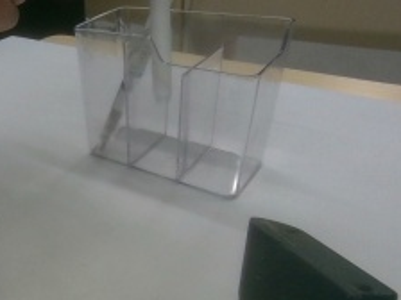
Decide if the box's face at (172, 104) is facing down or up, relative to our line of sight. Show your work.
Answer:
Normal (right, down, forward): (-0.42, 0.46, -0.78)
Result: Down.
